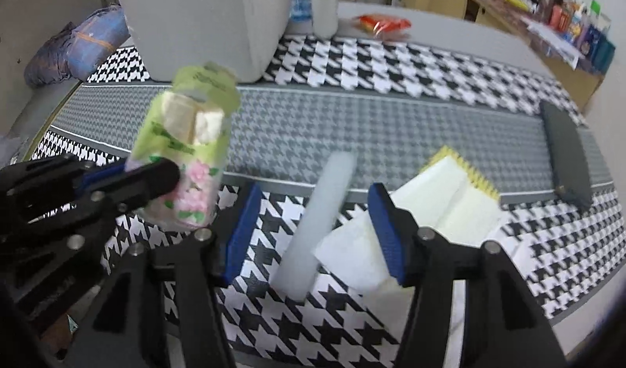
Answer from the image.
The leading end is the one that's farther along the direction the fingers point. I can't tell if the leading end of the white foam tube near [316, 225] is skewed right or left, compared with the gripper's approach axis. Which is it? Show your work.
Ends: upper [345, 150]; lower [284, 297]
Axis, lower to upper (right, down, forward): x=0.37, y=-0.85, z=0.37
Fingers: x=0.00, y=-0.48, z=0.88
Result: Right.
